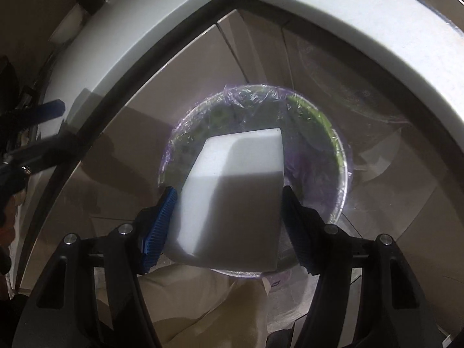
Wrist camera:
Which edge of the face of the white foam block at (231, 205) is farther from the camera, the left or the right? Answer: The left edge
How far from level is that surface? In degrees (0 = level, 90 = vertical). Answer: 31°
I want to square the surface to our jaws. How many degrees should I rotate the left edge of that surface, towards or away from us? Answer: Turn it 11° towards us
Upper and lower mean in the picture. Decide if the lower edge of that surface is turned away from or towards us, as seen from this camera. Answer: Towards us
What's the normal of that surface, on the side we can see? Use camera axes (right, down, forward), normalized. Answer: x=-0.17, y=-0.65, z=-0.74
